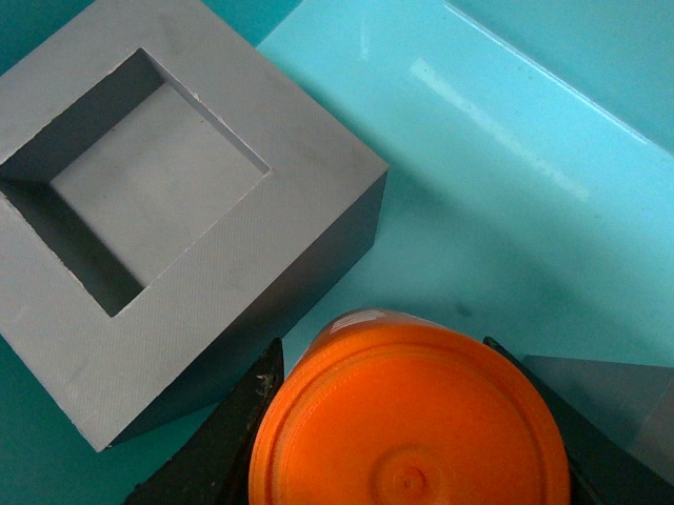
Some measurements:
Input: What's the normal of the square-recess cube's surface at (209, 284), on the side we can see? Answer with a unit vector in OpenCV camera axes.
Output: x=-0.04, y=-0.23, z=-0.97
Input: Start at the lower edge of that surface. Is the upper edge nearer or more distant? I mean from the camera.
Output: more distant
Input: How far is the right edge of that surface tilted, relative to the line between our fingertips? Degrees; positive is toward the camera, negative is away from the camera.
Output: 3
